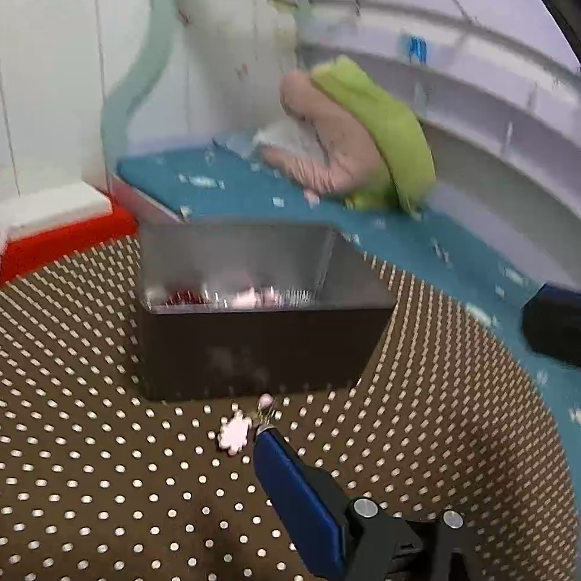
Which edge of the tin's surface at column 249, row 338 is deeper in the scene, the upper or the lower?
The lower edge.
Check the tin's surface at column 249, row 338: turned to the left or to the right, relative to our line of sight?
To the right.
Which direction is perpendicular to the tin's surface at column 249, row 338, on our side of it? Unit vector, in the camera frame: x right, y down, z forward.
x=0.33, y=0.58, z=-0.74
